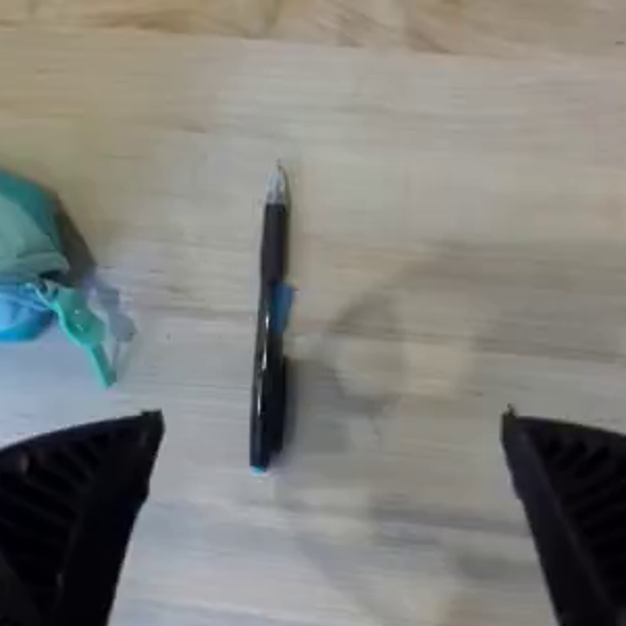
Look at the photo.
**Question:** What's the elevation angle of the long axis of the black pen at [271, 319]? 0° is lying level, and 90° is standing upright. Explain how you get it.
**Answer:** Ends: upper [277, 165]; lower [265, 471]
Axis, lower to upper (right, down, forward): x=0.04, y=-1.00, z=-0.02
Up: x=-0.10, y=0.00, z=-0.99
Result: 1°.

